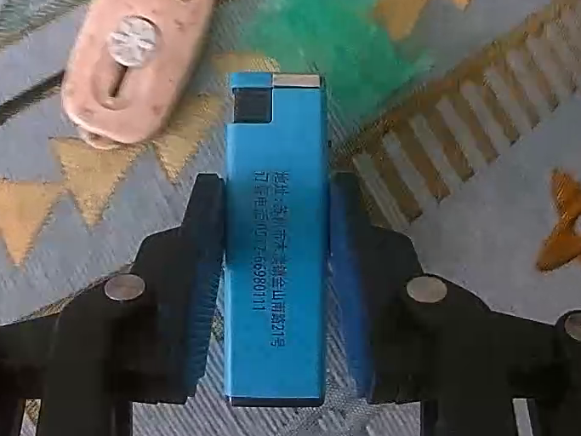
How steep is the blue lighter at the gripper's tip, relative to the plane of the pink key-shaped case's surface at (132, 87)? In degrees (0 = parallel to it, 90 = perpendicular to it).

4 degrees

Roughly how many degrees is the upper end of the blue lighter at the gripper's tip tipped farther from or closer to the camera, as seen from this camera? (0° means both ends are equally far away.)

farther from the camera by 1 degree

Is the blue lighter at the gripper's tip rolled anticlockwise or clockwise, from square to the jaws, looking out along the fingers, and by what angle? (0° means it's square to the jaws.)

0 degrees

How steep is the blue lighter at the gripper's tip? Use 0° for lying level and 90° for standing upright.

2 degrees

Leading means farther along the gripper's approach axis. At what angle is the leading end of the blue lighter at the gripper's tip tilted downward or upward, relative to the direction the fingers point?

upward by 53 degrees

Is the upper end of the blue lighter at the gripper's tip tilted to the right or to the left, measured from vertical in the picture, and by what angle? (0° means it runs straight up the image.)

0 degrees

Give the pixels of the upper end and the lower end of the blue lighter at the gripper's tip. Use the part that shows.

(275, 72) and (276, 405)

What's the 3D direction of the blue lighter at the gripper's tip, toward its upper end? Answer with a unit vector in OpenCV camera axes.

(-0.01, -1.00, 0.06)

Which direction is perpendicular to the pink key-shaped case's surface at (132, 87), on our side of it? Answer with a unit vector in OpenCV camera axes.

(0.10, 0.00, -0.99)

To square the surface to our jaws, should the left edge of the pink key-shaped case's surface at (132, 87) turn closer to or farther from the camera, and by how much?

turn it farther from the camera by 3 degrees

